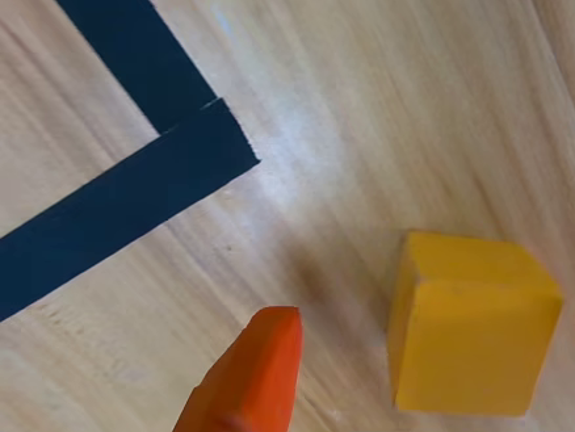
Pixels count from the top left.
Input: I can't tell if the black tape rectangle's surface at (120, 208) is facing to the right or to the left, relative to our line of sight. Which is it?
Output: to the left
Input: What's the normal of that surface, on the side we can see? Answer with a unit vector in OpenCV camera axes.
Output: x=-0.13, y=0.25, z=-0.96
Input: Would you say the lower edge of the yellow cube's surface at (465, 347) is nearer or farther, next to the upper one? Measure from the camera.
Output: farther
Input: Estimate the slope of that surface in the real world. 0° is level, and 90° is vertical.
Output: 1 degree
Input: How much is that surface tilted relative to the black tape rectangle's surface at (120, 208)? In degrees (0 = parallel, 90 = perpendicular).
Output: 1 degree
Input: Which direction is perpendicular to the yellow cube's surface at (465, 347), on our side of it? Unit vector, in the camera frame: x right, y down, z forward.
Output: x=-0.14, y=0.26, z=-0.96
